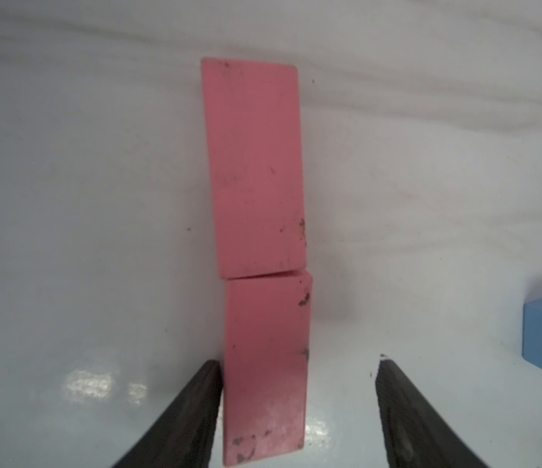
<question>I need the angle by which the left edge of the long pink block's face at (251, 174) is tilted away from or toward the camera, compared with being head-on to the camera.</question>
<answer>toward by 8 degrees</answer>
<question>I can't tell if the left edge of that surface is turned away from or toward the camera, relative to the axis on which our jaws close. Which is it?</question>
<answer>toward</answer>
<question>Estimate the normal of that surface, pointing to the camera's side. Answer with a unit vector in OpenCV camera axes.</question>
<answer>[0.20, 0.13, -0.97]</answer>
